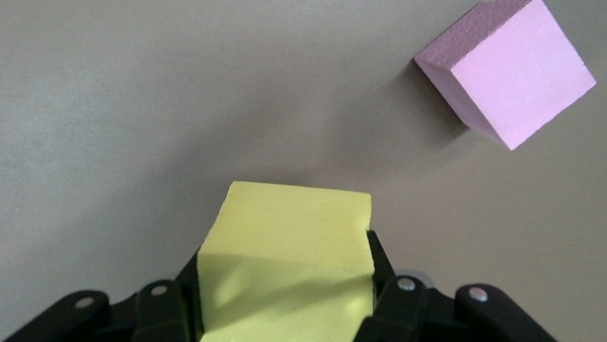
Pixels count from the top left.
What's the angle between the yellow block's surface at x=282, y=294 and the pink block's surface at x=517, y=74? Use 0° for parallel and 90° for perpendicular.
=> 9 degrees
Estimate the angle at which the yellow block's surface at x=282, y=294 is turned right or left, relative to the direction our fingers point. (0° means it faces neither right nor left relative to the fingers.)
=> 3 degrees left
